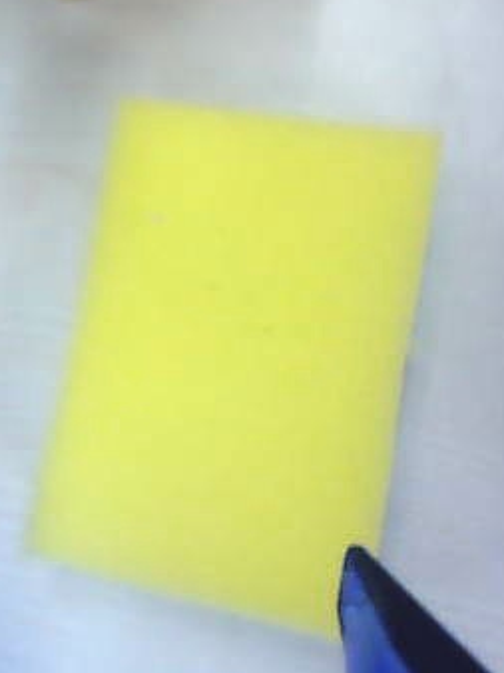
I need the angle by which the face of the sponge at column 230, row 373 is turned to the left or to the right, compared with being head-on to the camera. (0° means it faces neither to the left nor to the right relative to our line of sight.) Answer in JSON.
{"direction": "left", "degrees": 6}
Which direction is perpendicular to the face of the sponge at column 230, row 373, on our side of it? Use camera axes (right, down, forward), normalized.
[-0.09, -0.02, -1.00]
